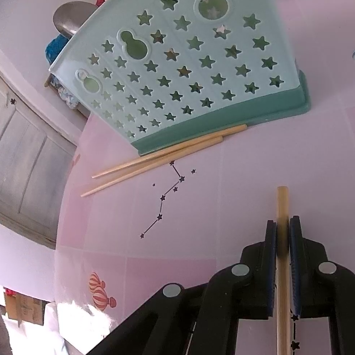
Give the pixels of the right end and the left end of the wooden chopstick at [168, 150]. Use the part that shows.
[247, 126] and [92, 178]
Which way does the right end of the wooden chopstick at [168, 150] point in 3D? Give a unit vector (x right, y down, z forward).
[0.75, -0.17, -0.64]
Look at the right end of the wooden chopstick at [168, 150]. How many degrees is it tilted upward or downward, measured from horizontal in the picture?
19 degrees up
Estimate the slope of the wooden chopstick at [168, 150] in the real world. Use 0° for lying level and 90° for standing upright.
1 degree
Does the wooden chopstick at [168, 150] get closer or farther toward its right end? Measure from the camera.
Closer
